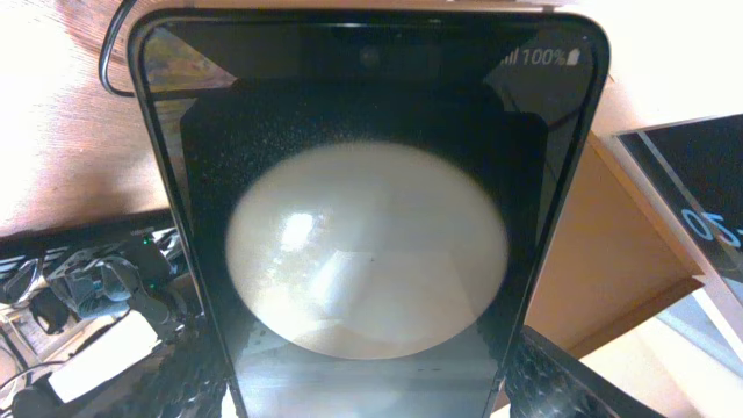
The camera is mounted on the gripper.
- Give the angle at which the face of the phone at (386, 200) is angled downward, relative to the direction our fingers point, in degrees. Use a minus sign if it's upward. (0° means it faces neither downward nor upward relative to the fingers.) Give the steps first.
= Normal (right, down, forward): x=-0.01, y=0.47, z=-0.88
Fingers: x=0.00, y=-0.44, z=0.90
Result: 2
